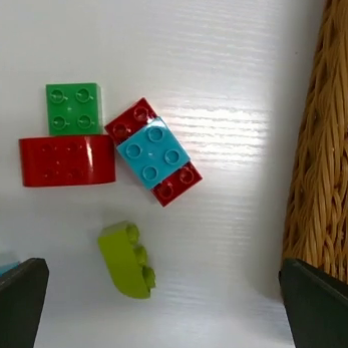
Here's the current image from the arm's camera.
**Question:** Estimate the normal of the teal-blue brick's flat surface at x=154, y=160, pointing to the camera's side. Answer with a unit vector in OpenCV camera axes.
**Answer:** (0.01, 0.11, -0.99)

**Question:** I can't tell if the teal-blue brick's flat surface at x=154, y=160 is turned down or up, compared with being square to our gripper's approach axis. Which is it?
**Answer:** up

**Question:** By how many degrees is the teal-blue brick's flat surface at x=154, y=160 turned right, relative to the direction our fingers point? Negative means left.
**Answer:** -1

